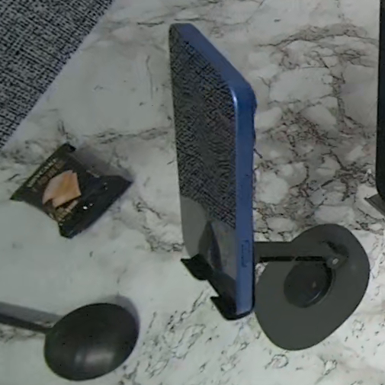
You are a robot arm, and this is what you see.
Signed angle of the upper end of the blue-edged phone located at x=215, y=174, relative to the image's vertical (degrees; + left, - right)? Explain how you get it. Ends: upper x=206, y=25; lower x=225, y=319
Result: 4
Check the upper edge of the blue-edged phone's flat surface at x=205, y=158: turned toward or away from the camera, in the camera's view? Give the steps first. Normal (right, down, forward): [-0.94, 0.23, -0.27]
Result: Toward the camera.
